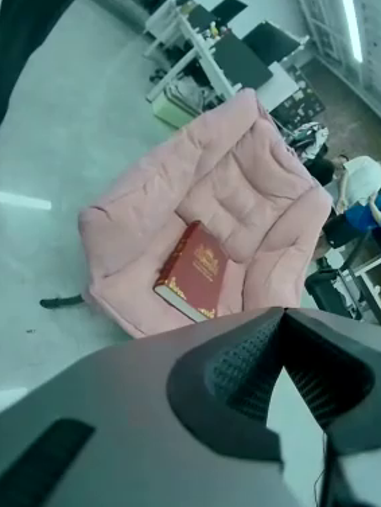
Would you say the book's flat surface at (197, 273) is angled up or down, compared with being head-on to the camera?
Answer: Up
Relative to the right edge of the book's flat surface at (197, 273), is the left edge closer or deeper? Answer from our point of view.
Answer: Closer
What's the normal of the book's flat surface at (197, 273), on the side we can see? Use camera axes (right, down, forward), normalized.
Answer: (0.68, -0.33, -0.65)
